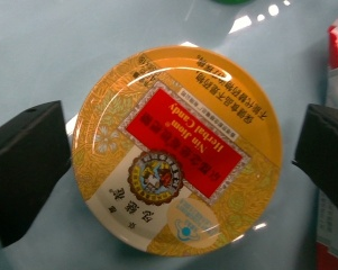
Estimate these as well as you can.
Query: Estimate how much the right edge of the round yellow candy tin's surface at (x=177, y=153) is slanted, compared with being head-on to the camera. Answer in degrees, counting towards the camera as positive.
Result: -7
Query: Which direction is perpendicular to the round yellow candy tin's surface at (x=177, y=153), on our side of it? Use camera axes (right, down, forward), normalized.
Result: [0.08, -0.02, -1.00]
